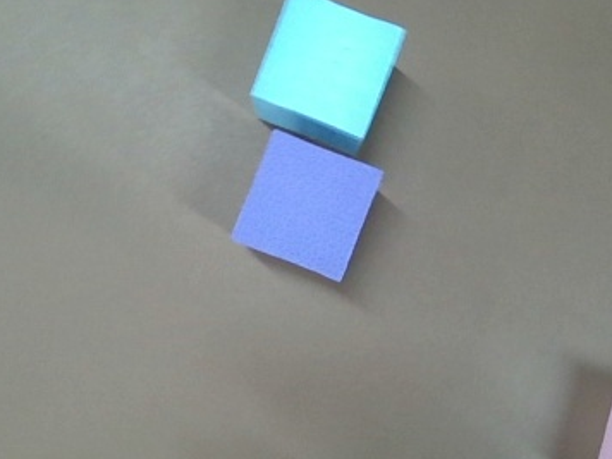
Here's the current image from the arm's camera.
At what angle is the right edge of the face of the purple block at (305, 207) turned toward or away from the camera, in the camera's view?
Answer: 0 degrees
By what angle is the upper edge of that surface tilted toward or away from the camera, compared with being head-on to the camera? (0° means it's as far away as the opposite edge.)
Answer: Away by 4 degrees
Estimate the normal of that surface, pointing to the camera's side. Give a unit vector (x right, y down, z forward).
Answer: x=-0.01, y=-0.04, z=-1.00
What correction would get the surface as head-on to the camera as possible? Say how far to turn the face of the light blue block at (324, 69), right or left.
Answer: Turn it left by 4 degrees
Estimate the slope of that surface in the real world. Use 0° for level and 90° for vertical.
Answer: 3 degrees
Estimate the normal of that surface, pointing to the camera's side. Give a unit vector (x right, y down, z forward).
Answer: x=0.04, y=0.02, z=-1.00
